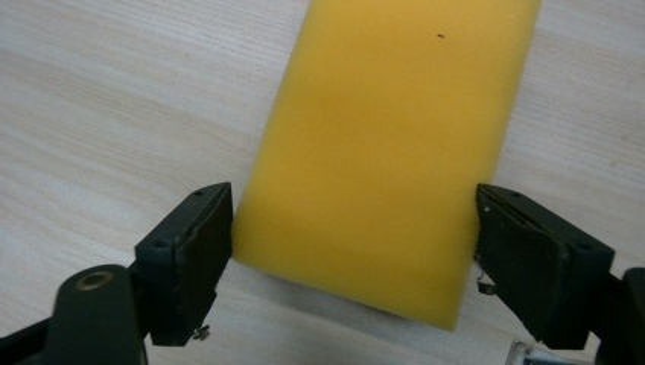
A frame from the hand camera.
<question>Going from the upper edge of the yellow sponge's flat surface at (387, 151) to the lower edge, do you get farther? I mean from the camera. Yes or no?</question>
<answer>No</answer>
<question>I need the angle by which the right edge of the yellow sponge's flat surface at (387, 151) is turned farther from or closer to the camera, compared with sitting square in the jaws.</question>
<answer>Closer by 5°</answer>
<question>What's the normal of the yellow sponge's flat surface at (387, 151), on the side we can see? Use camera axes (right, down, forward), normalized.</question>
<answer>(-0.07, -0.14, -0.99)</answer>
